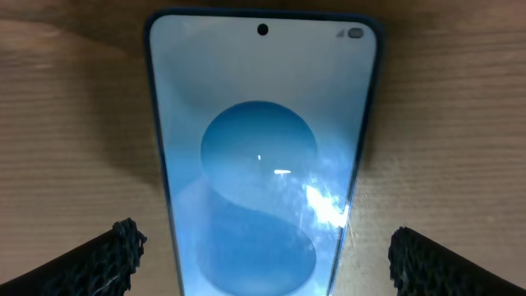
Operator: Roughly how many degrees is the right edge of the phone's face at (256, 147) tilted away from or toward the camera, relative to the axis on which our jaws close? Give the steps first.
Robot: Normal (right, down, forward): [-0.03, 0.40, -0.92]
Line between the fingertips: [1.00, 0.01, -0.01]
Result: 1° toward.
